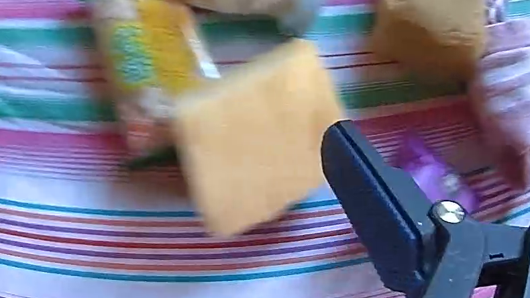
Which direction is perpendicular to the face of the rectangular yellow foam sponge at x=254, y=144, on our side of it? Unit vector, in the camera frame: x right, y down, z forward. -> (0.28, 0.14, -0.95)
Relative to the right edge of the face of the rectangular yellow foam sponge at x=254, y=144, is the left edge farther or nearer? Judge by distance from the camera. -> Nearer
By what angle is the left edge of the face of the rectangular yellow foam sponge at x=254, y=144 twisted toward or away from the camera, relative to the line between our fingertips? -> 1 deg toward the camera
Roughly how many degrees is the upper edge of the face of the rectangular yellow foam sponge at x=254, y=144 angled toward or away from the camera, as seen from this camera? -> 8 deg toward the camera
